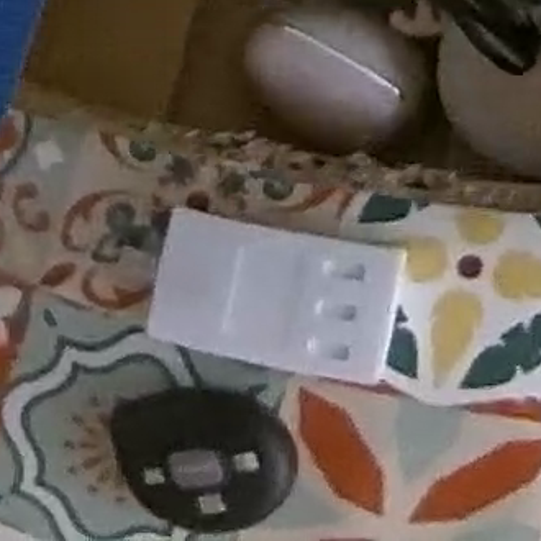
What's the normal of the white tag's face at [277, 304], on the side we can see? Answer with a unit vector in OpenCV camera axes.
[-0.23, 0.07, -0.97]
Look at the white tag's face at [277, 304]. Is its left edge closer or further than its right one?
further
